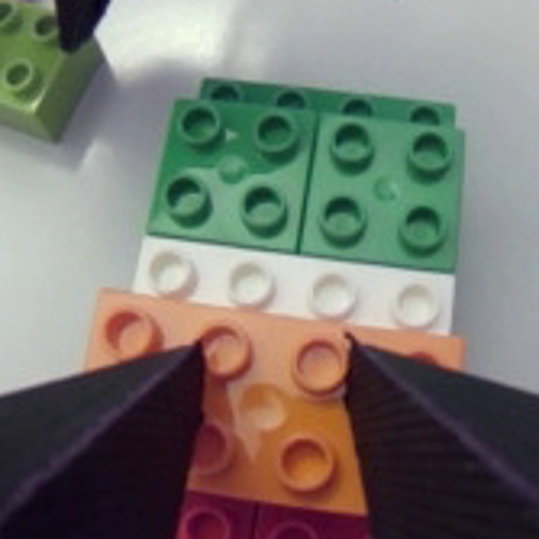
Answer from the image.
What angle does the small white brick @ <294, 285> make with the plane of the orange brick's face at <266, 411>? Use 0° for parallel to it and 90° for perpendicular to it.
1 degree
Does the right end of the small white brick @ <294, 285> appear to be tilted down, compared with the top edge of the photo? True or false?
True
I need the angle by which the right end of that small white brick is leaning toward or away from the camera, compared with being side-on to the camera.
5 degrees toward
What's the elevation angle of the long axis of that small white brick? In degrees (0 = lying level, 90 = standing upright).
0 degrees
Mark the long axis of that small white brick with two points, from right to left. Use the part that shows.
<453, 306> and <136, 261>
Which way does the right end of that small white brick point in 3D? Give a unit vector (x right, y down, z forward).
(0.98, 0.14, -0.12)
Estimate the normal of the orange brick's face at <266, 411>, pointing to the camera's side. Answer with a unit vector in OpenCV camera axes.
(-0.08, -0.16, -0.98)
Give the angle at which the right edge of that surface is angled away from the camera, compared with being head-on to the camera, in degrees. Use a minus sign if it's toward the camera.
-5
